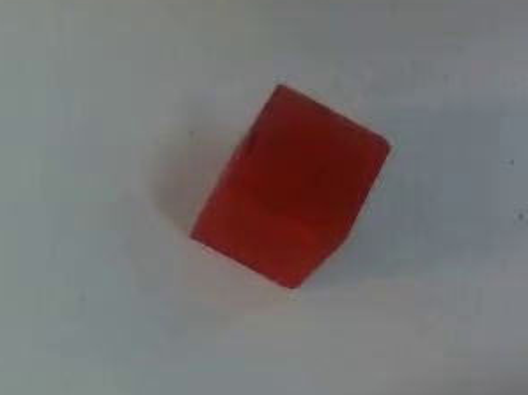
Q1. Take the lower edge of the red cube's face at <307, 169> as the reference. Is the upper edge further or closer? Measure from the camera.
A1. further

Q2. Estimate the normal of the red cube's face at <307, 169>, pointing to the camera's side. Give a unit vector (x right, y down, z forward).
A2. [0.27, -0.42, -0.87]

